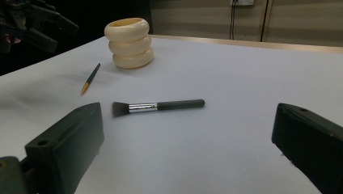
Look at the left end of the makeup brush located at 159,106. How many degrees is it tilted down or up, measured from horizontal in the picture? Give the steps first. Ends: left 112,109; right 204,103
Result: Down by 4°.
